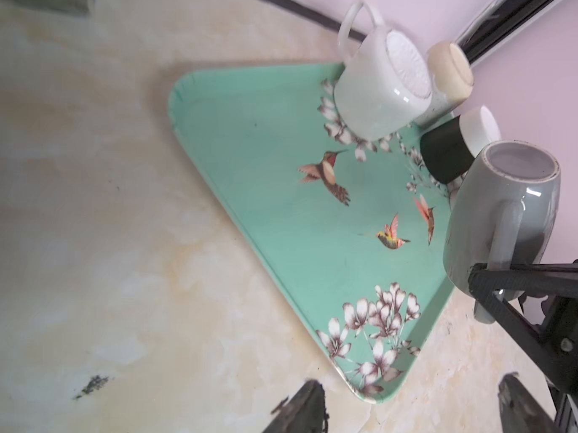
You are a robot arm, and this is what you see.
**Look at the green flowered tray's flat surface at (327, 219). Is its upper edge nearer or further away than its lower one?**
further away

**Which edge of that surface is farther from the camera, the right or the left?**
right

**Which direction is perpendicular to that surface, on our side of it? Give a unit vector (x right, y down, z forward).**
x=0.42, y=-0.32, z=-0.85

